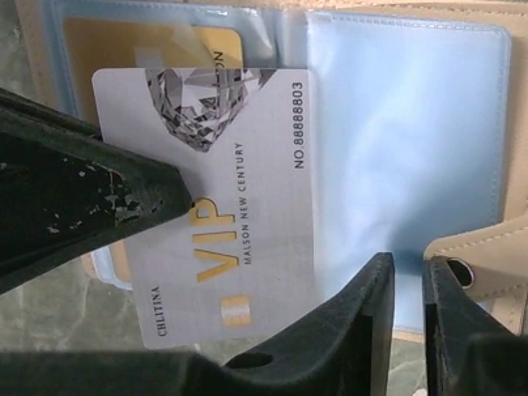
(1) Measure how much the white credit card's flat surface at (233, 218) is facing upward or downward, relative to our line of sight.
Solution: downward by 26 deg
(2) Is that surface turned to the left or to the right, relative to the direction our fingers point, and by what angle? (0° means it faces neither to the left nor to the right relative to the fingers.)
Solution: to the right by 19 deg
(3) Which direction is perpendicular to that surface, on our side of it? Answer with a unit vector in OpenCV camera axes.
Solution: x=0.01, y=0.40, z=-0.91
